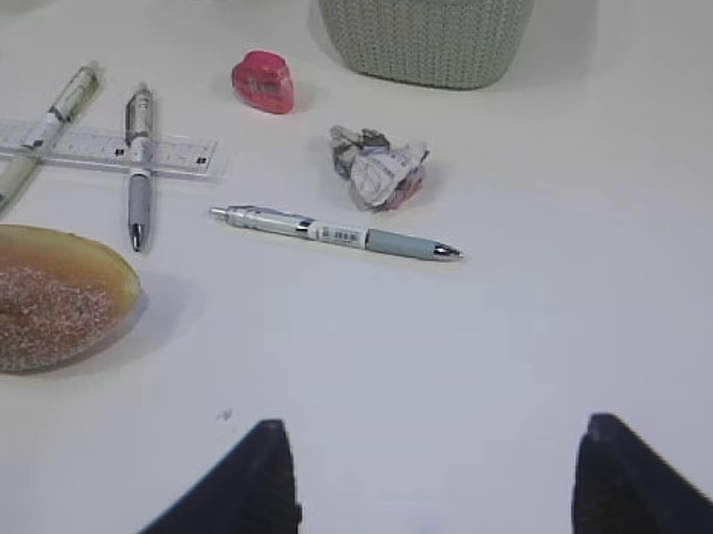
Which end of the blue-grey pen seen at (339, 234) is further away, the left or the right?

Left.

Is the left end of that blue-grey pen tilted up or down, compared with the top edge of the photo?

Up.

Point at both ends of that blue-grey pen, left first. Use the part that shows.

(211, 210) and (461, 256)

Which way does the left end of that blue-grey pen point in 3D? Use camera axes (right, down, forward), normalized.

[-0.96, -0.18, 0.20]

